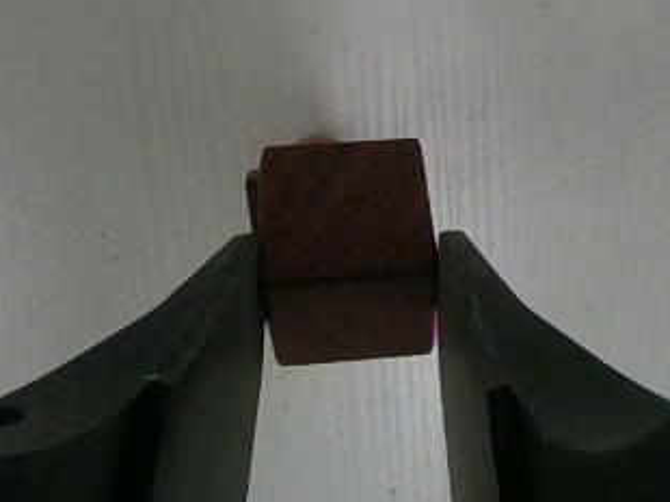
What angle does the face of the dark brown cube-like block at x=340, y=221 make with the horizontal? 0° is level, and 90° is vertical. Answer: 32°.
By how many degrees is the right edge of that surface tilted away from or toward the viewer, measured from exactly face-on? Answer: Away by 1°.
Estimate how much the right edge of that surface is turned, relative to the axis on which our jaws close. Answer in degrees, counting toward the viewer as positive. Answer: -4
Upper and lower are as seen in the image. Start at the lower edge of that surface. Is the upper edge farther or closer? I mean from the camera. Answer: Farther.
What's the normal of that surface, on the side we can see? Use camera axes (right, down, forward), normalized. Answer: [0.01, -0.33, -0.95]
